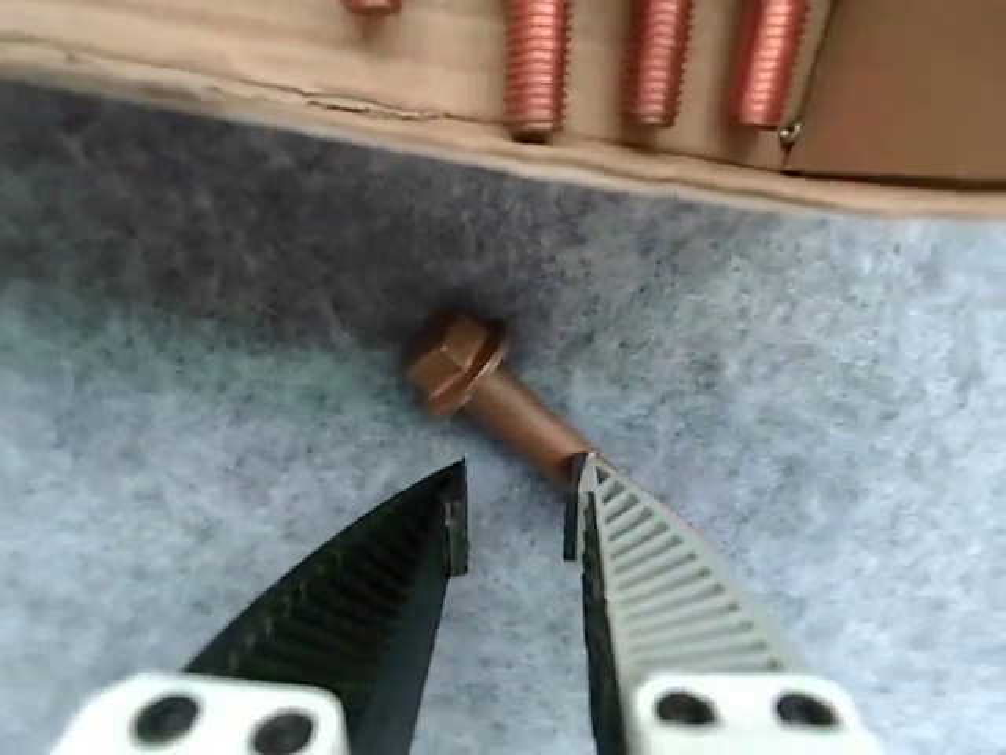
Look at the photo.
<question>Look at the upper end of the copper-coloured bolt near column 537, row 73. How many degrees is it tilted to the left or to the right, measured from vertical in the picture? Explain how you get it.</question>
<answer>Ends: upper column 537, row 0; lower column 536, row 140
Result: 0 degrees</answer>
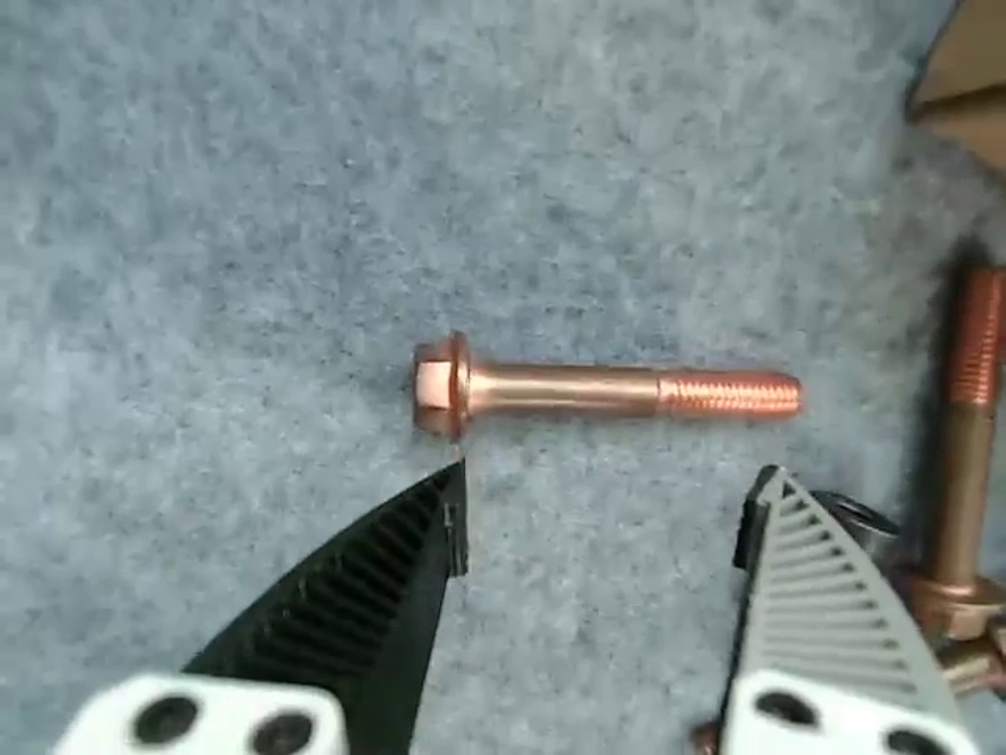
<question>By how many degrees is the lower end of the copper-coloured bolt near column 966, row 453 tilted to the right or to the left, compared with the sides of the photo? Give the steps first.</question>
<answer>Ends: lower column 943, row 640; upper column 986, row 268
Result: 7 degrees left</answer>
